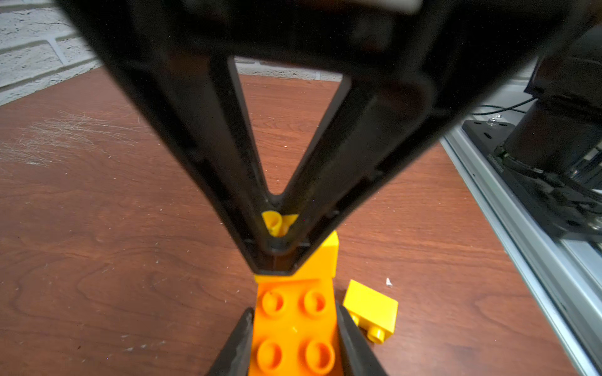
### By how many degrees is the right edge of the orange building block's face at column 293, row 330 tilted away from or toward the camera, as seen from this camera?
toward the camera by 3 degrees

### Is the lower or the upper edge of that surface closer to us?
the lower edge

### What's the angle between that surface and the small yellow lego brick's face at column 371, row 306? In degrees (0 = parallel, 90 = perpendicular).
6 degrees

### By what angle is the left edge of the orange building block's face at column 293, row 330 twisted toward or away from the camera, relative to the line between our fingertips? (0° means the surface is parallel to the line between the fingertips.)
away from the camera by 2 degrees

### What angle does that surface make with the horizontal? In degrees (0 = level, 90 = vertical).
3 degrees

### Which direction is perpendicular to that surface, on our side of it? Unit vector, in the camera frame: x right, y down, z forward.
[-0.02, -0.75, -0.66]

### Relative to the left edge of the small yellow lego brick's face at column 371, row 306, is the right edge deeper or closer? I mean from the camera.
deeper

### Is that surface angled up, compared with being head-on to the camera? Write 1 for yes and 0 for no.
1

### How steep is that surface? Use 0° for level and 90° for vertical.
3 degrees

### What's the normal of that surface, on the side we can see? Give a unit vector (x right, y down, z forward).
[0.07, -0.73, -0.68]

